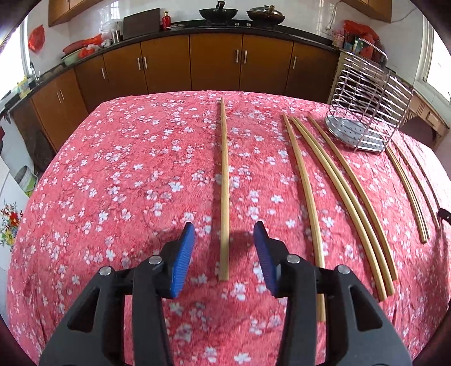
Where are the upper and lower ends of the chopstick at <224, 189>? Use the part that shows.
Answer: <223, 98> and <225, 280>
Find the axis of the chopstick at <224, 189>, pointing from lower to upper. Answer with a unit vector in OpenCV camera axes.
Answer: [-0.01, -0.78, 0.62]
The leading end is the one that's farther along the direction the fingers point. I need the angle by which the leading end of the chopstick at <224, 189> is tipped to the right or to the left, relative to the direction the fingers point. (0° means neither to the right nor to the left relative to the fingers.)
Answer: 0°.
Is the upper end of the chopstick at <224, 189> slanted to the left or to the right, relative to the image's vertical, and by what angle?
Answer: 1° left.
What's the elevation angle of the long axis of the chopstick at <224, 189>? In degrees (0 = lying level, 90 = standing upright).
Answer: 0°.
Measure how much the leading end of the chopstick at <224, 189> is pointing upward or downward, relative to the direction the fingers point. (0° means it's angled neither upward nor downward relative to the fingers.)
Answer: 36° up.
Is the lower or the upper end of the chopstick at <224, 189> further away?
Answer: Upper.
